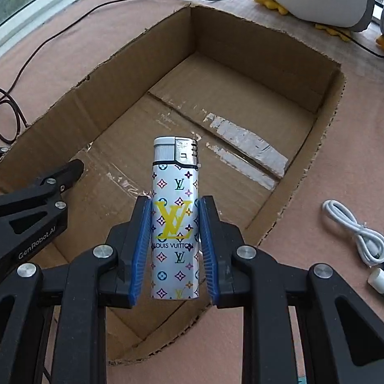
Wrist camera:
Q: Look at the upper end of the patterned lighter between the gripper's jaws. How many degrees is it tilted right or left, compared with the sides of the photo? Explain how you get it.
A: Ends: upper column 173, row 136; lower column 175, row 299
Result: 0 degrees
